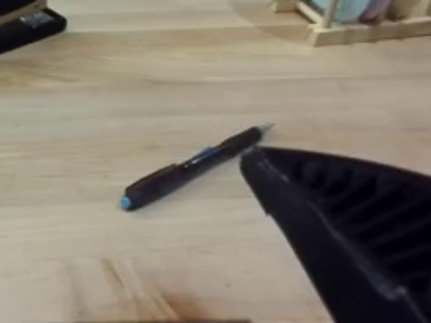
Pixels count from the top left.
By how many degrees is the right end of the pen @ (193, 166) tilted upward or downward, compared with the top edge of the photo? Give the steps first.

Ends: right (272, 125); left (119, 204)
Result: 27° up

